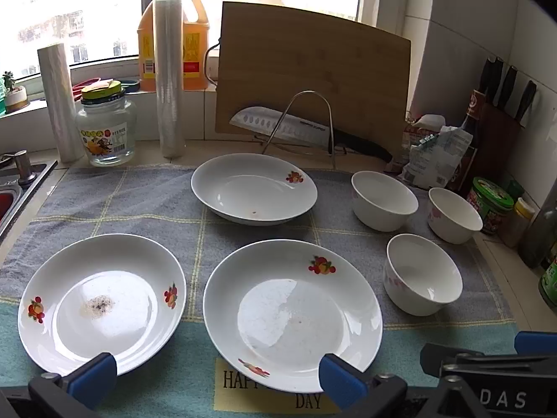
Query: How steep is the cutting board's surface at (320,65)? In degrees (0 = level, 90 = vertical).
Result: 71 degrees
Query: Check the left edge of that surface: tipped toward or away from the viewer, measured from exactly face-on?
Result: toward
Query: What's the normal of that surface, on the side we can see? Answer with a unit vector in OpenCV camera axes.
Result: (0.14, 0.30, -0.94)
